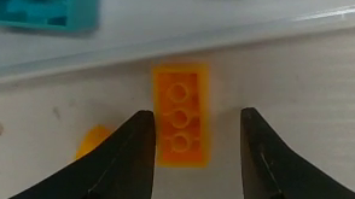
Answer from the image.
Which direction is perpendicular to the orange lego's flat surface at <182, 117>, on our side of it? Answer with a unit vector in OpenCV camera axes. [-0.10, 0.19, -0.98]
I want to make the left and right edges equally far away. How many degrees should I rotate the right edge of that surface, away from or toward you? Turn it away from me by 5°.
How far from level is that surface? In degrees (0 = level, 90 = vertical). 8°.
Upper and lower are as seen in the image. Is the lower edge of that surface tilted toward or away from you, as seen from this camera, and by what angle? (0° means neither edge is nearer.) Away by 13°.
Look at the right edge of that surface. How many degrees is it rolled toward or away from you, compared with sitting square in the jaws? Toward by 1°.
